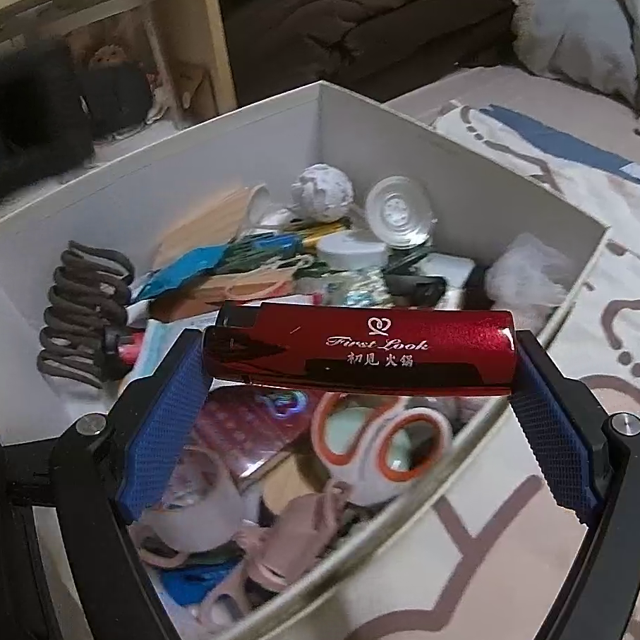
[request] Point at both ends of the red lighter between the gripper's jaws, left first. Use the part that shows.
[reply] (203,337) and (519,356)
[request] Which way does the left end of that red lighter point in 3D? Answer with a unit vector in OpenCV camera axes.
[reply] [-0.99, -0.07, 0.14]
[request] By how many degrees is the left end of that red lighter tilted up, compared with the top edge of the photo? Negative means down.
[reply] 3
